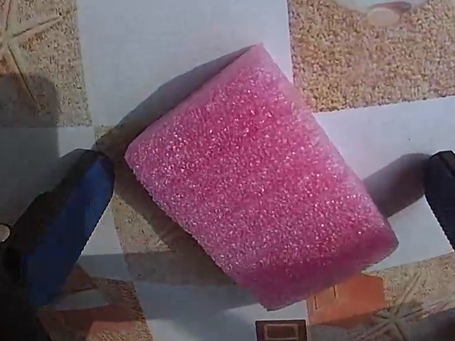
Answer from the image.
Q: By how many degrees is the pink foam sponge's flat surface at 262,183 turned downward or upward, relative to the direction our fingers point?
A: 8° up
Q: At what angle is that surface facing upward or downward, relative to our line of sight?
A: 28° down
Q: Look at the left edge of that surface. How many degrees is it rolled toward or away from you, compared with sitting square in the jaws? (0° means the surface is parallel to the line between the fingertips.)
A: 3° away
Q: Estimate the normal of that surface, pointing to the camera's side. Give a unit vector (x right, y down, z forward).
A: [-0.14, 0.44, -0.89]
